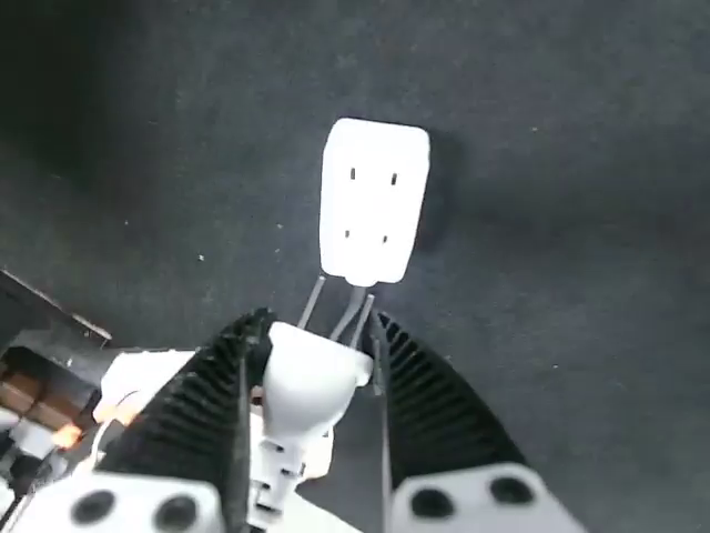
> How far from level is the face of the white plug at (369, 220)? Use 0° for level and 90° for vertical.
4 deg
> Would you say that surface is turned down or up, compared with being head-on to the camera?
down
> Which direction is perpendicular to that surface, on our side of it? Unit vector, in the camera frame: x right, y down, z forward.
(-0.13, 0.60, -0.79)
